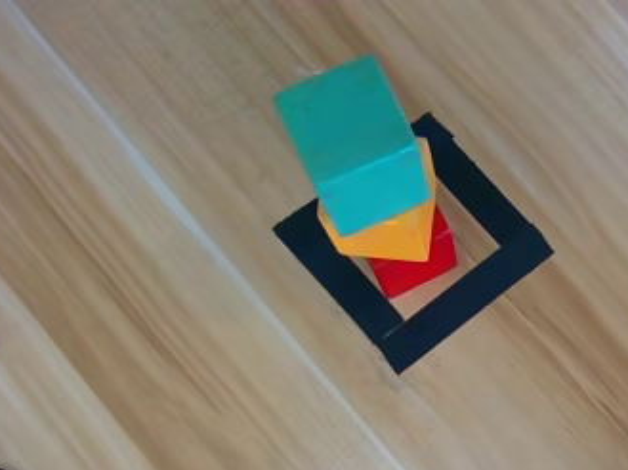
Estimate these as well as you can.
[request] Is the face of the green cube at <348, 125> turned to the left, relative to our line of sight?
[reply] yes
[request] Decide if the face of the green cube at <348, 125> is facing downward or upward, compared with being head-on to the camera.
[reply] up
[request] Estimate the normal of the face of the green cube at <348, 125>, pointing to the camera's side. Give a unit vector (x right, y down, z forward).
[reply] x=-0.25, y=-0.39, z=-0.89
